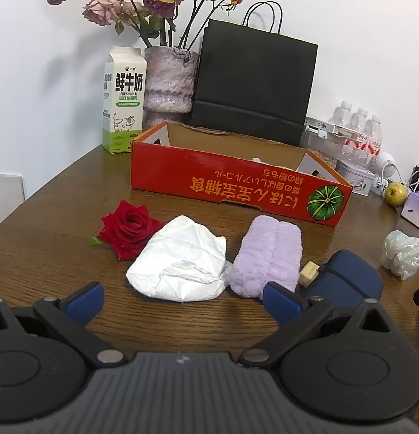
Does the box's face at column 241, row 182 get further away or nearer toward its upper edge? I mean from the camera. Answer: nearer
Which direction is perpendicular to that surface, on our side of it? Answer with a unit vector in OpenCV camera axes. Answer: x=-0.05, y=0.52, z=-0.85
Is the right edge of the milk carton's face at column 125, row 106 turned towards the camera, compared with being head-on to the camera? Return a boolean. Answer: false
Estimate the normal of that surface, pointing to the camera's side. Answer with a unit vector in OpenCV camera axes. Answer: x=0.59, y=0.46, z=-0.66
